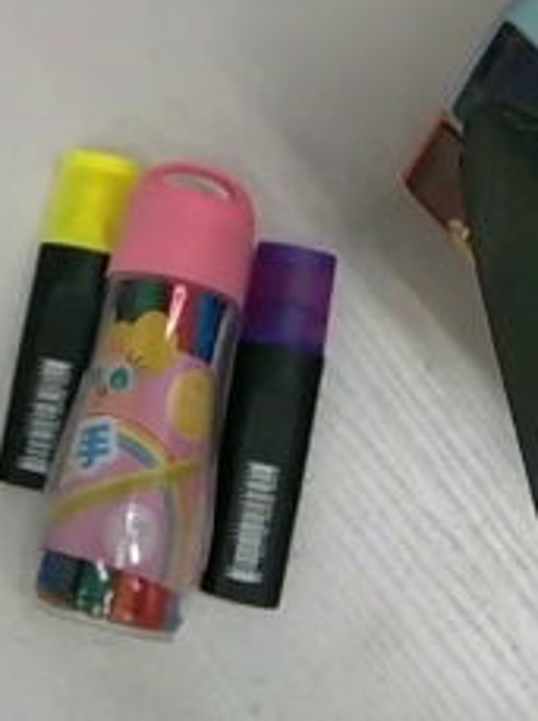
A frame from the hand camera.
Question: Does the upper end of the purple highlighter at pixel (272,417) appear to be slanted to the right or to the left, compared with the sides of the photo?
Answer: Right.

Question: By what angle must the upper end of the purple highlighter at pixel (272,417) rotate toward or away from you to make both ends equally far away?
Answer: Turn it toward me by 4 deg.

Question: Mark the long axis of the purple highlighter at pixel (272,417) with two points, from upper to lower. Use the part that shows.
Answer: (302,246) and (240,602)

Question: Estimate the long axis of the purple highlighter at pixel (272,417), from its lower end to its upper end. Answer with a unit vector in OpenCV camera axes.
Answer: (0.19, -0.97, 0.11)

